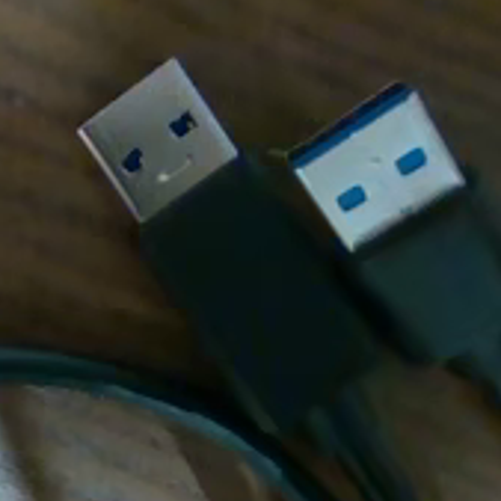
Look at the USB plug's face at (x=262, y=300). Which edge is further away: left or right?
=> Right
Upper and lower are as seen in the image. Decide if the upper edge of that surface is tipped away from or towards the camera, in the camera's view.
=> Towards
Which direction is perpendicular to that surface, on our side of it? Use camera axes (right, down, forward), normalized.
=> [0.24, 0.14, -0.96]
